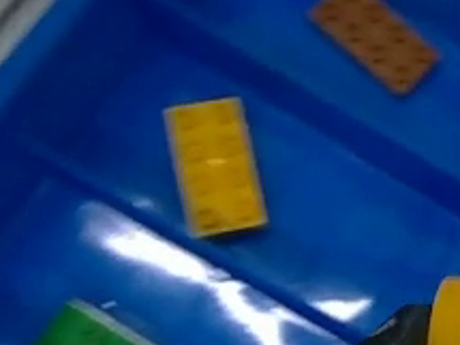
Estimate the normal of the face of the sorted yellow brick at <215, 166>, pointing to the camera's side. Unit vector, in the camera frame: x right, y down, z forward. (-0.13, -0.24, -0.96)
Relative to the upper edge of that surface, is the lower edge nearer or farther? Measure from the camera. nearer
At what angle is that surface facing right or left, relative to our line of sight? 8° left
